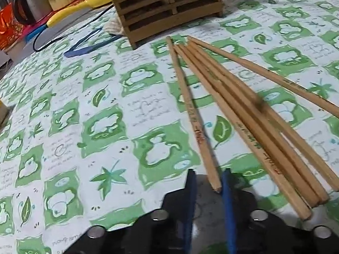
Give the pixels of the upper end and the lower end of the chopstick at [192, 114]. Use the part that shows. [167, 37] and [219, 191]
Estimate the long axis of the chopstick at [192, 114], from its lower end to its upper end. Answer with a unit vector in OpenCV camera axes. [-0.17, -0.75, 0.64]
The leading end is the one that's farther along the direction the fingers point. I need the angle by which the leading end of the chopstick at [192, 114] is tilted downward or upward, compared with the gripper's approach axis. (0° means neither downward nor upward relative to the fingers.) 35 degrees up.
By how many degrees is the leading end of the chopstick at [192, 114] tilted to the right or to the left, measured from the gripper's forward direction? 20 degrees left.
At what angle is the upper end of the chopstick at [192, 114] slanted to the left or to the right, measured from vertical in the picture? 18 degrees left.
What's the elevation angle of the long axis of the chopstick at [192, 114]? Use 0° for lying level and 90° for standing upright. 0 degrees.
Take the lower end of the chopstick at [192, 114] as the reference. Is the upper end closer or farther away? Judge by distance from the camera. Farther away.
